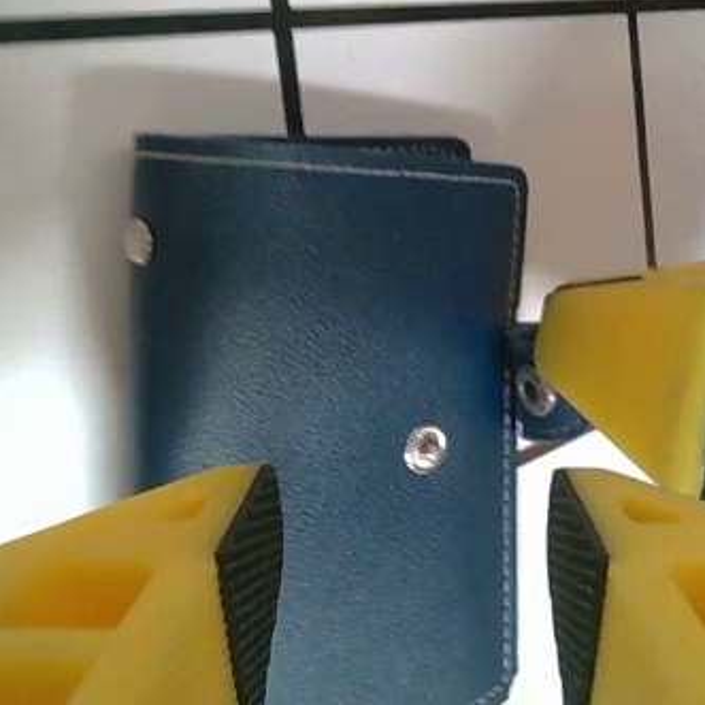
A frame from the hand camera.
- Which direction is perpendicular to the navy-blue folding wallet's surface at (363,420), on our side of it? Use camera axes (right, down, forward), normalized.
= [0.49, 0.19, -0.85]
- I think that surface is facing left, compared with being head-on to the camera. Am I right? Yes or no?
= no
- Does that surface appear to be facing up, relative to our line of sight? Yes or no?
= no
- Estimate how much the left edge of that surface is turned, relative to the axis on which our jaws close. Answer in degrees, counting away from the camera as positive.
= -33
